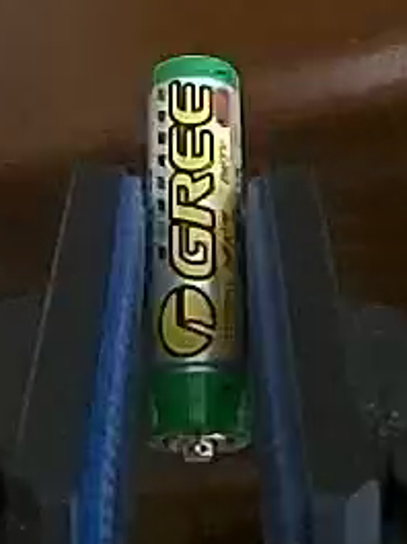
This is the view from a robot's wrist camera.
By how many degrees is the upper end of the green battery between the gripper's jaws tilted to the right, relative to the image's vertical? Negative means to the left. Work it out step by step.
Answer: Ends: upper [199, 56]; lower [195, 460]
Result: 1
